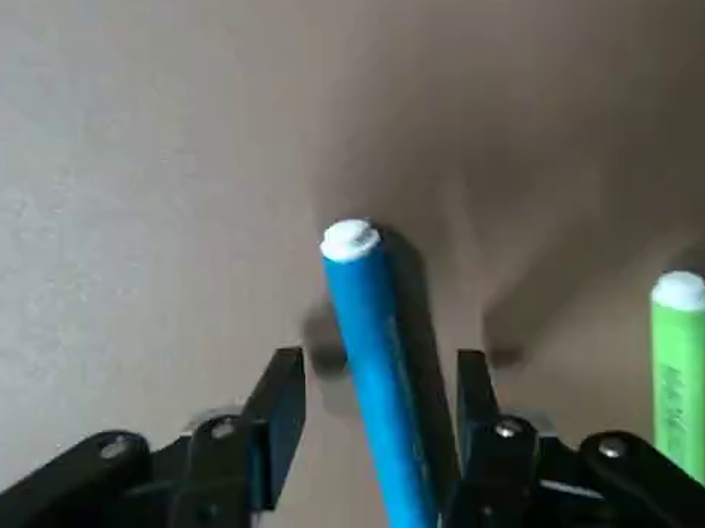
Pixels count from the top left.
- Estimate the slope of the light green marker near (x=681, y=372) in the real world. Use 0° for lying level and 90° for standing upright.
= 1°
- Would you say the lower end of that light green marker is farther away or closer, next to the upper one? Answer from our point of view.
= farther away
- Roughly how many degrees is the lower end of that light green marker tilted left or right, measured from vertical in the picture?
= 2° right
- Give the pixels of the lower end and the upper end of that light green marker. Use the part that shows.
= (x=686, y=483) and (x=677, y=271)
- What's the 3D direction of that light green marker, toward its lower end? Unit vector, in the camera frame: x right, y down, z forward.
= x=0.20, y=0.89, z=0.40
